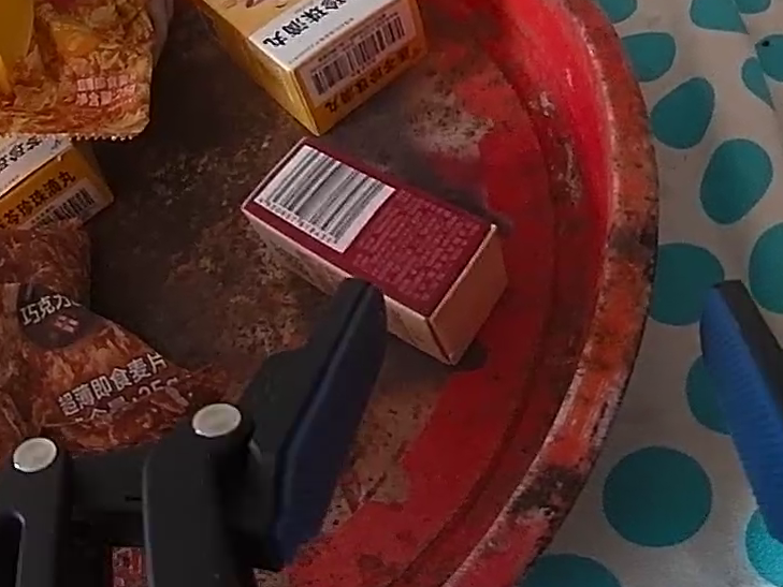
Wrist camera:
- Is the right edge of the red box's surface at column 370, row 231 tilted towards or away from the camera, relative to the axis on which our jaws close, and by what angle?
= 5 degrees towards the camera.
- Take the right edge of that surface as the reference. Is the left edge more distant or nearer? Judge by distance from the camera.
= More distant.
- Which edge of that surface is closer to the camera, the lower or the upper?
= The lower edge.
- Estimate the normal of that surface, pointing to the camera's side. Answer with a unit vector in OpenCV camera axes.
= (-0.26, -0.45, -0.85)
